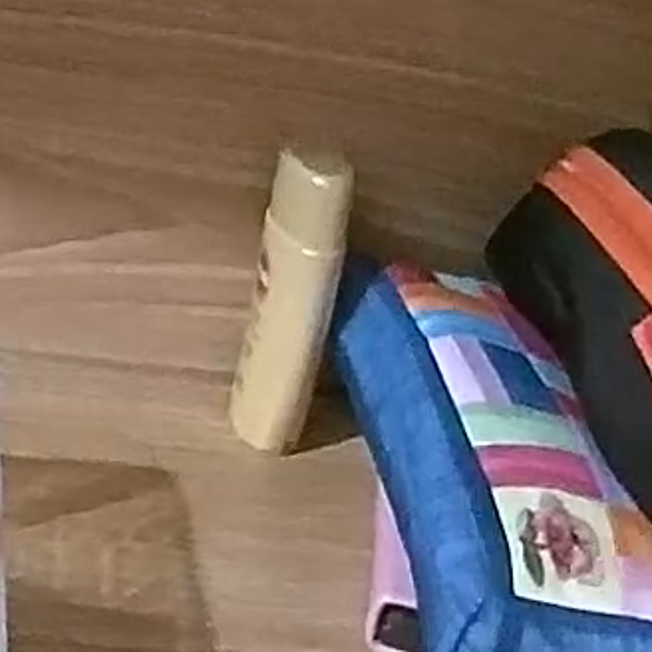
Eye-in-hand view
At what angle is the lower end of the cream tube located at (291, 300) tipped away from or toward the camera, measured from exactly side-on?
24° away from the camera
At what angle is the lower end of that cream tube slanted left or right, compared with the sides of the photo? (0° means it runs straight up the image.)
12° left
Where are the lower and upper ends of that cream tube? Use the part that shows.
(257, 449) and (318, 151)
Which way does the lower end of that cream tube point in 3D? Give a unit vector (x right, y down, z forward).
x=-0.22, y=0.88, z=0.42
